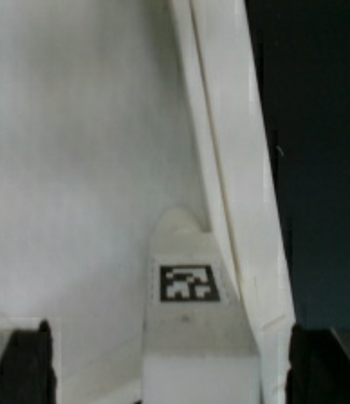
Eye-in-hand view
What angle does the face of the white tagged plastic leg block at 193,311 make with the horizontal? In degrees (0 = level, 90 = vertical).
89 degrees
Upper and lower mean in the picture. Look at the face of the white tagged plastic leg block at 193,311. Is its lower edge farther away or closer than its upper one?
Closer
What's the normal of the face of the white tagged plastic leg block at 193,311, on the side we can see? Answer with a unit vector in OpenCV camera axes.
x=-0.01, y=-0.98, z=-0.20
